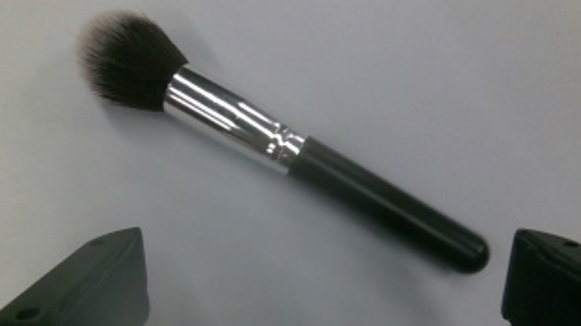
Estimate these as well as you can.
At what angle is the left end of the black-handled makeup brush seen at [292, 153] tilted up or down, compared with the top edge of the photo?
up by 29°
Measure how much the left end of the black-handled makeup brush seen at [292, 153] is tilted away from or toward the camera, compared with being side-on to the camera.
away from the camera by 2°
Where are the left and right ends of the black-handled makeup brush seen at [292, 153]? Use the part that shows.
[84, 37] and [485, 263]
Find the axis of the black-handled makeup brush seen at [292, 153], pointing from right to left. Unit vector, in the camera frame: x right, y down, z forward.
[-0.87, -0.49, 0.03]
